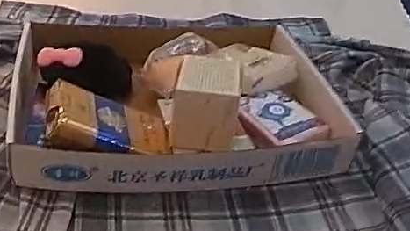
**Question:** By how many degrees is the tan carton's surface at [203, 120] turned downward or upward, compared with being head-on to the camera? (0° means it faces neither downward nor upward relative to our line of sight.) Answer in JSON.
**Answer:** {"direction": "down", "degrees": 35}

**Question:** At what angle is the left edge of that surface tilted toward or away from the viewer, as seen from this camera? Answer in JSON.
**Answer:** {"direction": "away", "degrees": 5}

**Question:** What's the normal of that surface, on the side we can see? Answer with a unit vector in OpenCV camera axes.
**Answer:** (-0.06, 0.56, -0.83)

